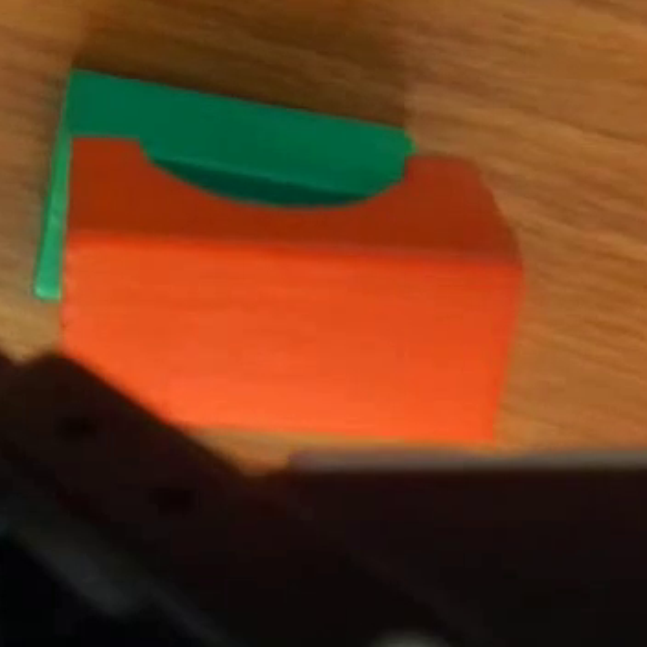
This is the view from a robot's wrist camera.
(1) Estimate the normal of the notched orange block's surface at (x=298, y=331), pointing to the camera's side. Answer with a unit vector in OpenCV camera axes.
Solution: x=0.15, y=0.53, z=-0.83
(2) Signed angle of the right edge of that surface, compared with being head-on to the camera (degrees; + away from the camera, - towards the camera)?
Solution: 9
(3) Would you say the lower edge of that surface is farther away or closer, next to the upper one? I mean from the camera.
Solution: Farther away.
